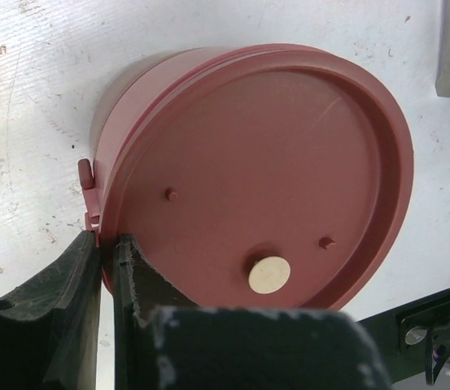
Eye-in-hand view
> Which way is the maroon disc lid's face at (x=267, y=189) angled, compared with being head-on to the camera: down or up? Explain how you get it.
Normal (right, down, forward): x=0.44, y=0.38, z=-0.82
Result: Down
